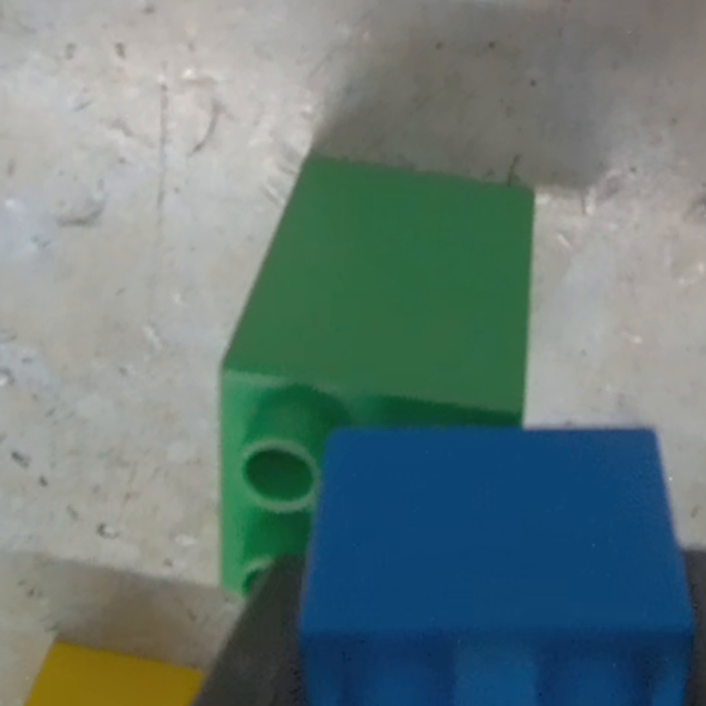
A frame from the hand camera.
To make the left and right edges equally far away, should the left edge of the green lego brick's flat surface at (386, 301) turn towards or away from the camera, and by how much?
turn it 7 degrees away from the camera
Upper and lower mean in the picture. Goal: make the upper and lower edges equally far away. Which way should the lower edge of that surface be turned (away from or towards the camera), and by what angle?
turn it 48 degrees away from the camera
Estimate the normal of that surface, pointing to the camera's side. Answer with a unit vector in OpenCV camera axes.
(0.06, -0.71, -0.70)
